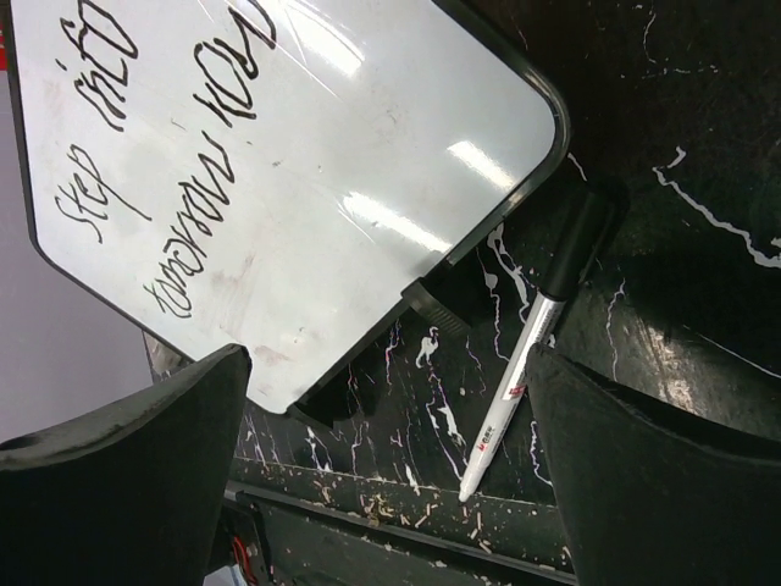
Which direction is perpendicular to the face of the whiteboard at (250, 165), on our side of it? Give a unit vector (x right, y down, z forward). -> (-0.37, 0.64, -0.68)
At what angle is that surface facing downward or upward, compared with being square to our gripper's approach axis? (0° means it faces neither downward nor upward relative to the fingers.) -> upward by 6°
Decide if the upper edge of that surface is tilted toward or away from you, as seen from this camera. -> toward me
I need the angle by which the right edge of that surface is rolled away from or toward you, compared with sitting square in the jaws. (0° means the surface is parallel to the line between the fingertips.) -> toward me by 22°
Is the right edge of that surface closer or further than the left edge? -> closer
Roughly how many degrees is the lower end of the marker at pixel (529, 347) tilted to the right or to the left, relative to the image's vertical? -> to the left by 24°
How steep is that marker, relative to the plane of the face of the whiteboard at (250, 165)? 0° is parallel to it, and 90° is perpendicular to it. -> 17°
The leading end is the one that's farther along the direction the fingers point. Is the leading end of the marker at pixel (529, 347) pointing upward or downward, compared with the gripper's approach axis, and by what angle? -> upward by 70°
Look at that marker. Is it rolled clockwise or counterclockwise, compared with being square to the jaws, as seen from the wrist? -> clockwise
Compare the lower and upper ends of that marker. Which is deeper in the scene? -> the lower end
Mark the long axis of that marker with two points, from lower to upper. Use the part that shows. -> (459, 500) and (599, 192)
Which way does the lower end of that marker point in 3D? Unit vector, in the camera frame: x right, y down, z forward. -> (-0.22, 0.85, 0.48)
